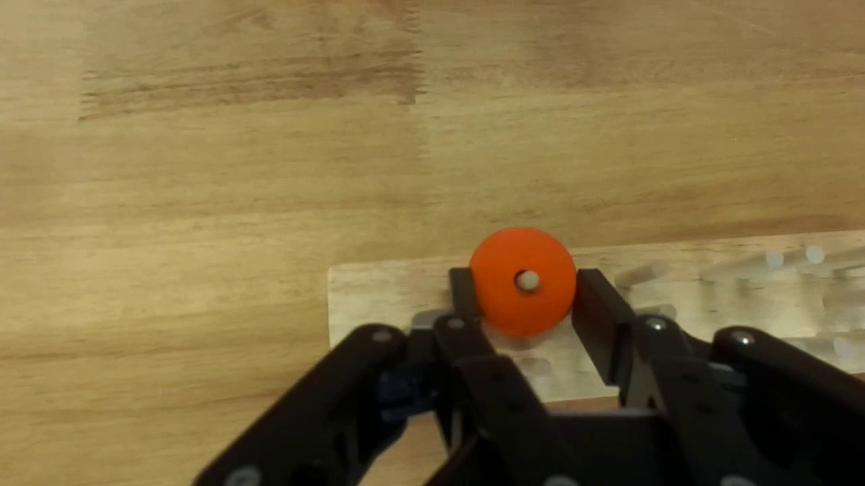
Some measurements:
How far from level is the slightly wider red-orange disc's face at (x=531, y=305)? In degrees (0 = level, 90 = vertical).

8 degrees.

